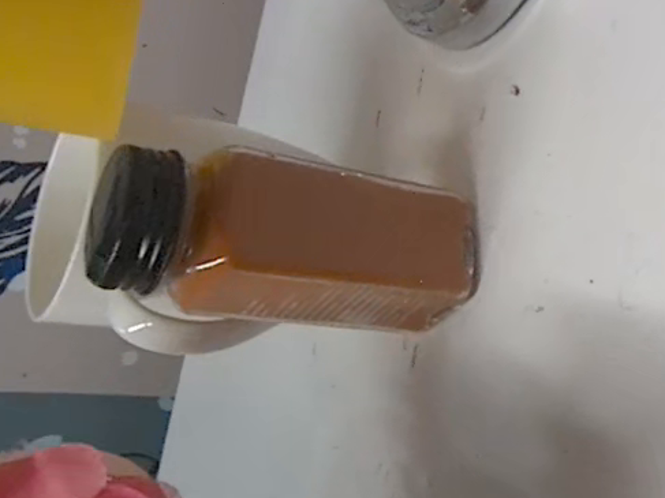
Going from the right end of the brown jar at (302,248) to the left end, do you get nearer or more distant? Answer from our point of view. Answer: nearer
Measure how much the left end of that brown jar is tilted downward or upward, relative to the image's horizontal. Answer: up by 8 degrees
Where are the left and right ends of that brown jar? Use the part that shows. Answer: (89,220) and (478,272)
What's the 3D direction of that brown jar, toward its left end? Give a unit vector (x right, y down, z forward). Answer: (-0.94, -0.15, -0.30)
